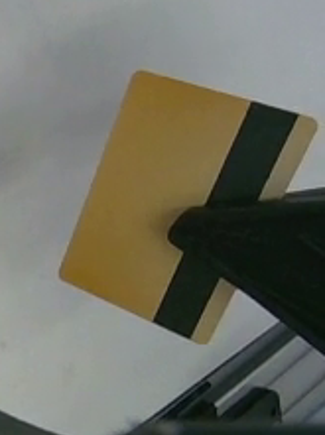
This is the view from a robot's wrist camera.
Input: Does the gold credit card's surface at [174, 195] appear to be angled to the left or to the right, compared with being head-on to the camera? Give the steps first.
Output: Normal (right, down, forward): x=-0.26, y=0.25, z=-0.94
Result: Left.
